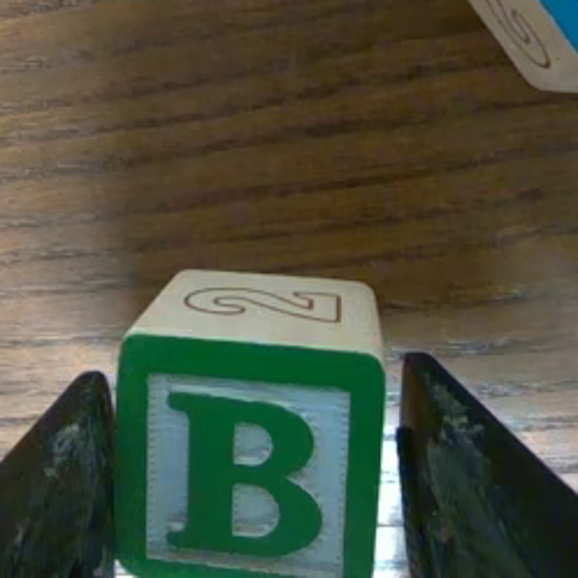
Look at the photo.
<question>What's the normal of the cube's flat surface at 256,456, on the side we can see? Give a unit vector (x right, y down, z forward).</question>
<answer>[-0.07, 0.23, -0.97]</answer>
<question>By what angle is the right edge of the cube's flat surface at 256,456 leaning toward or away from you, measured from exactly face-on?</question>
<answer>Toward by 7°.</answer>
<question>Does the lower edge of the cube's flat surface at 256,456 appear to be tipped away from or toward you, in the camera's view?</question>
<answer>Away.</answer>
